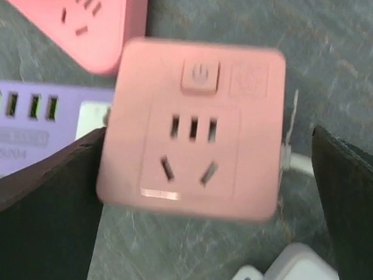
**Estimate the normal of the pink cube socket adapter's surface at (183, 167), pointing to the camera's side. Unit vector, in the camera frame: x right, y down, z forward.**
x=-0.12, y=-0.12, z=-0.98

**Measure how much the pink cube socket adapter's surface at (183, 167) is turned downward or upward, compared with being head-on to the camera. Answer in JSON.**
{"direction": "up", "degrees": 3}

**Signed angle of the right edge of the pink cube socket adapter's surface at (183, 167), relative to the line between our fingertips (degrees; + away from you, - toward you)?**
-3

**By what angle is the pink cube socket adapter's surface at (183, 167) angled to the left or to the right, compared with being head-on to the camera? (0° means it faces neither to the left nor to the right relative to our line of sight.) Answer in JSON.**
{"direction": "left", "degrees": 8}

